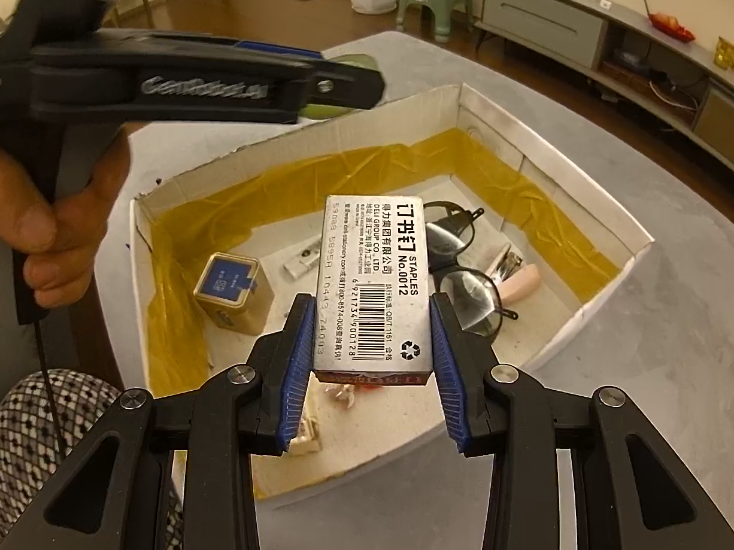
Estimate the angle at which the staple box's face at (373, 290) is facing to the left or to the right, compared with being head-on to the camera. To the left by 2°.
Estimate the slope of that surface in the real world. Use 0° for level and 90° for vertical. 8°.
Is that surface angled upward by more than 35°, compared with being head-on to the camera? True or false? False.
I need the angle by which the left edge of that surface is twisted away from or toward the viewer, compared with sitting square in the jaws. Away from the viewer by 3°.
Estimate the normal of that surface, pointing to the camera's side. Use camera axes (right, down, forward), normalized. x=-0.05, y=-0.43, z=-0.90
